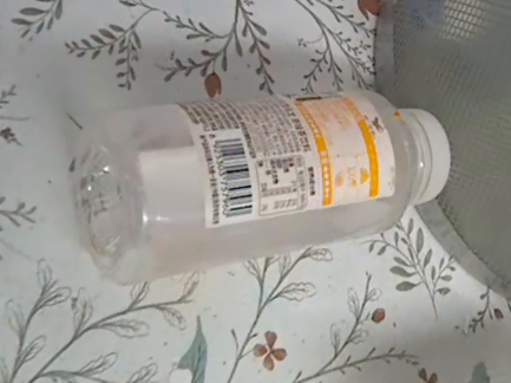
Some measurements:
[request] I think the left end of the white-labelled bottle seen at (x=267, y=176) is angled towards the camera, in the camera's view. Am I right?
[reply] yep
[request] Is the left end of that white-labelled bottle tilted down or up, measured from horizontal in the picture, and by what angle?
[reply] 10 degrees down
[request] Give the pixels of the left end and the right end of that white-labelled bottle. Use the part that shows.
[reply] (x=74, y=209) and (x=448, y=145)
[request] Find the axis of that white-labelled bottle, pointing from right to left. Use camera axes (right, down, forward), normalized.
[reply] x=-0.88, y=0.15, z=-0.46
